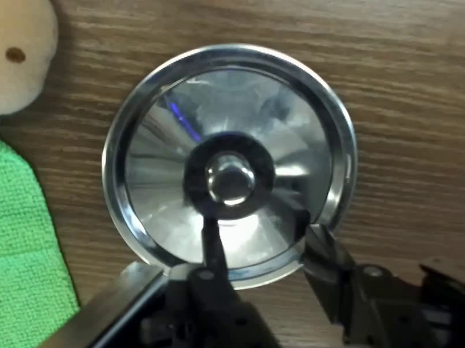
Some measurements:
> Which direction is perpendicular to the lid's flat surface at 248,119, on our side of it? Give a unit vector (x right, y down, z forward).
(0.07, 0.23, -0.97)
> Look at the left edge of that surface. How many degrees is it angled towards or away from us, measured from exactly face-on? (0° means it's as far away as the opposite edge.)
6° towards
